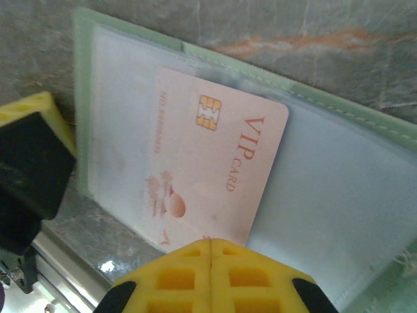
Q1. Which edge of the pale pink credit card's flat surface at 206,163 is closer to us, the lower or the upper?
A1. Upper.

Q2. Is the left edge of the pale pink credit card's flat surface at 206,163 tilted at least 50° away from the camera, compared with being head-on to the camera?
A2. No.

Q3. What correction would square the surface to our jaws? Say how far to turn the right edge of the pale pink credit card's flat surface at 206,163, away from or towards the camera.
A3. Turn it away from the camera by 31°.

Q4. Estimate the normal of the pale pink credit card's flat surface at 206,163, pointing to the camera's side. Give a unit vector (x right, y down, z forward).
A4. [-0.52, 0.29, -0.80]

